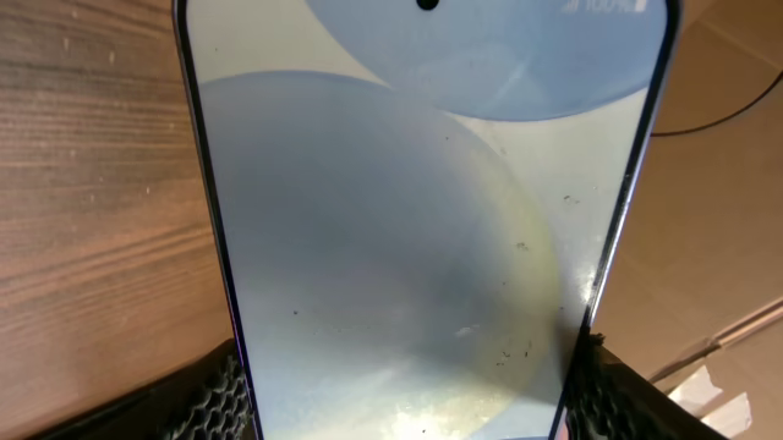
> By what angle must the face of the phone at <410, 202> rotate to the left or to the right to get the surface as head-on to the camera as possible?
turn it to the left by 3°
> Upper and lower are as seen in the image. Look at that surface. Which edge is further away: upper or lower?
the lower edge
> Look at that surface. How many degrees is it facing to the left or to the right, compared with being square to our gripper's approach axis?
0°
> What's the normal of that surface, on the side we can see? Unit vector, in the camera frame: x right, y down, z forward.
(0.00, 0.41, -0.91)
